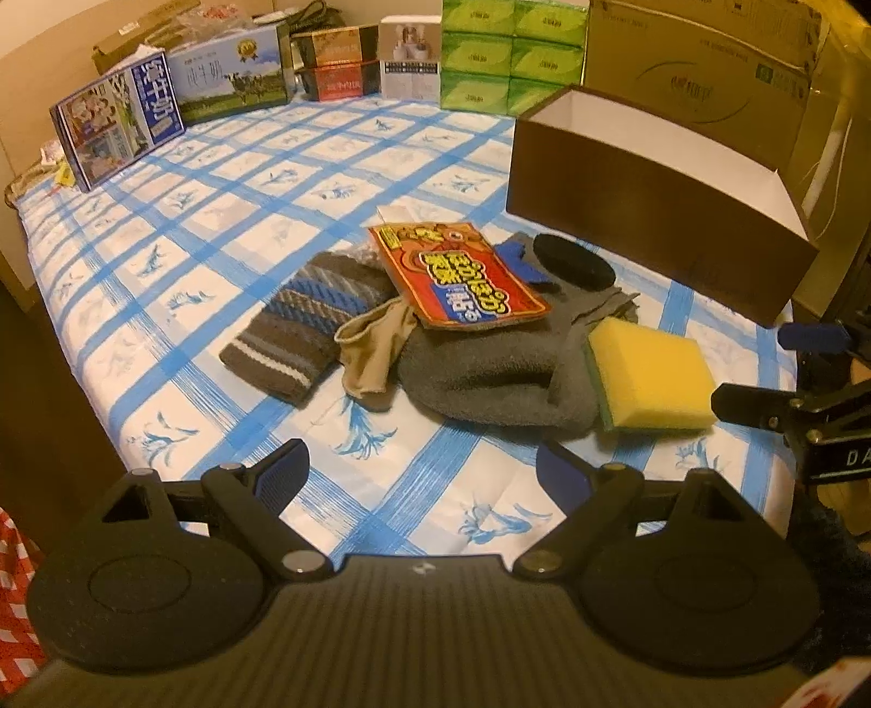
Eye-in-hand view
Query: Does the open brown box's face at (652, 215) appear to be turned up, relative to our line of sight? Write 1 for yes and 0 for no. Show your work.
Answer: Normal (right, down, forward): (-0.51, 0.67, -0.53)
Result: 0
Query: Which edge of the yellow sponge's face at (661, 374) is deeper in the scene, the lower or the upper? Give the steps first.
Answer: Normal (right, down, forward): (0.32, -0.50, -0.80)
Result: Upper.
